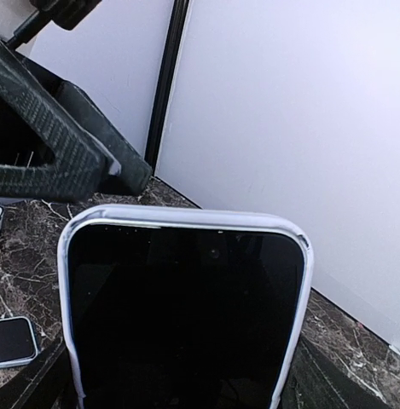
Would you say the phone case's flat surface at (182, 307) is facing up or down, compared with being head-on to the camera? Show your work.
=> Normal (right, down, forward): x=0.06, y=0.12, z=-0.99
Result: Down
